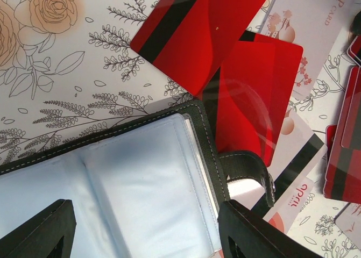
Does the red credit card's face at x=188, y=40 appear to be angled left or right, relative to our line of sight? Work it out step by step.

Normal (right, down, forward): x=0.27, y=0.11, z=-0.96
Result: right

